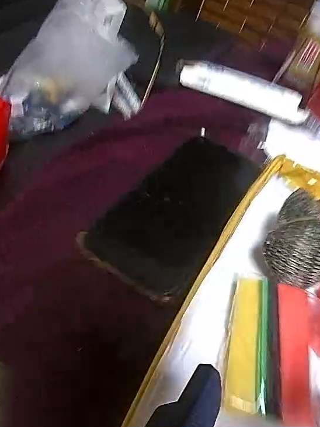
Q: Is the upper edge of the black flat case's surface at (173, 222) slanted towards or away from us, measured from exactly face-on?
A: Away
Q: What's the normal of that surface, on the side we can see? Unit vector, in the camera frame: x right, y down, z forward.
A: x=0.13, y=-0.66, z=-0.74
